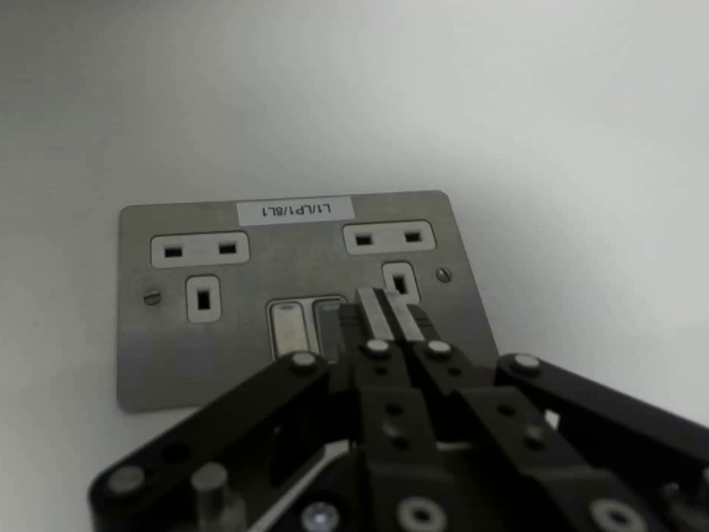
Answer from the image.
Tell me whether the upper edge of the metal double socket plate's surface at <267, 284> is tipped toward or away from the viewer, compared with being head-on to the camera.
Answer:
away
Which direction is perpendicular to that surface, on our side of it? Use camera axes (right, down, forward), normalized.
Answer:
(0.22, -0.44, -0.87)
